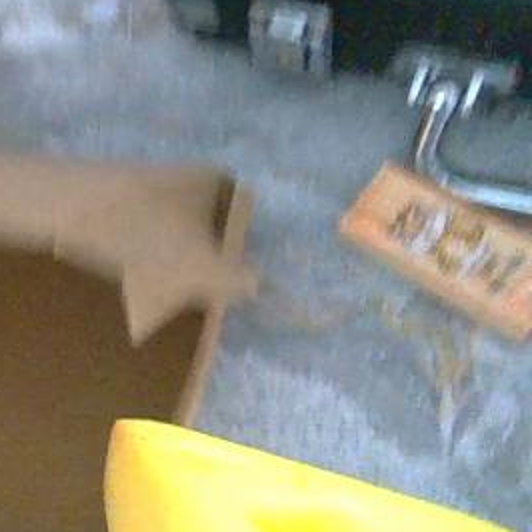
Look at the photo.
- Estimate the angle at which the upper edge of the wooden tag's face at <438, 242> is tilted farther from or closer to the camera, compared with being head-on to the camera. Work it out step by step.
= Normal (right, down, forward): x=-0.07, y=-0.21, z=-0.97
Result: 14 deg farther
